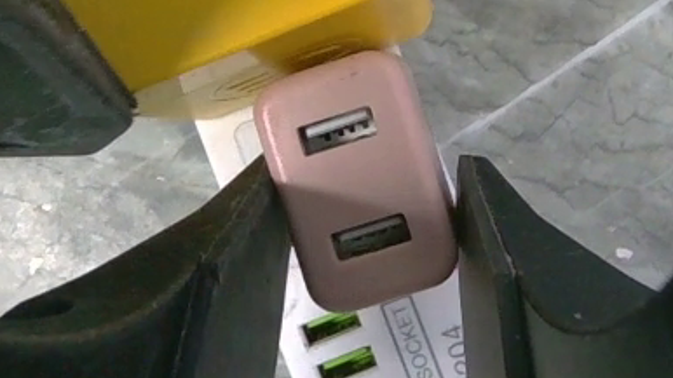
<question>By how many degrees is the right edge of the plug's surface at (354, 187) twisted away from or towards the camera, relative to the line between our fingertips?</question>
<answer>0°.</answer>
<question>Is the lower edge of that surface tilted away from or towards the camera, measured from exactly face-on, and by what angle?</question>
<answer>Away from the camera by 9°.</answer>
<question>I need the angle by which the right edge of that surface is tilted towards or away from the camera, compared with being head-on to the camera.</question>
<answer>Towards the camera by 5°.</answer>
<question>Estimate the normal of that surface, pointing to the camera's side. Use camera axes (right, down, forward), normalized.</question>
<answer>x=-0.10, y=0.15, z=-0.98</answer>
